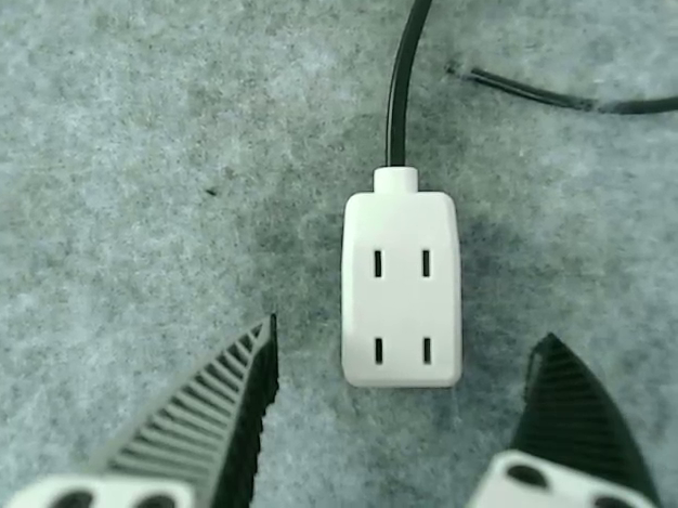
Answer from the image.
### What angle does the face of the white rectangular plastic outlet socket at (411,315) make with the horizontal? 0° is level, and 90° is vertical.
5°

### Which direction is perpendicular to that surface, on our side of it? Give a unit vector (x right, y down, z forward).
(-0.06, -0.08, -1.00)

